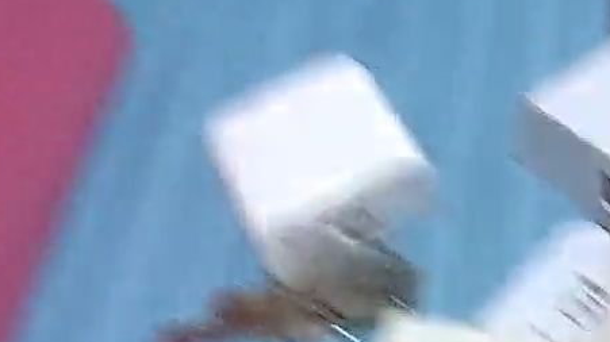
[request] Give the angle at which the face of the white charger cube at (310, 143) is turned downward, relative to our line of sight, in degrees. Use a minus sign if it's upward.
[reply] -46
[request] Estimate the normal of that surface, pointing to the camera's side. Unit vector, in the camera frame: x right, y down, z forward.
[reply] [-0.29, -0.67, -0.68]
